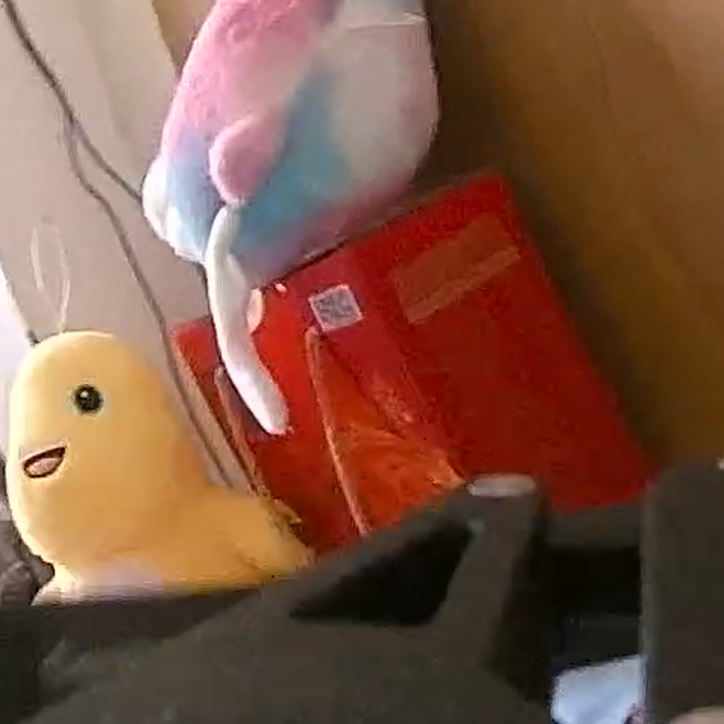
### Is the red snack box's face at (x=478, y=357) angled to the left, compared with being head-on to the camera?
Nope

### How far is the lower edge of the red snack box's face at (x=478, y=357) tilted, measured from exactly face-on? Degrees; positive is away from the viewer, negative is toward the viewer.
-12

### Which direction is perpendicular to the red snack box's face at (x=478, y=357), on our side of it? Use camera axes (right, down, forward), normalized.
(0.49, -0.16, -0.86)

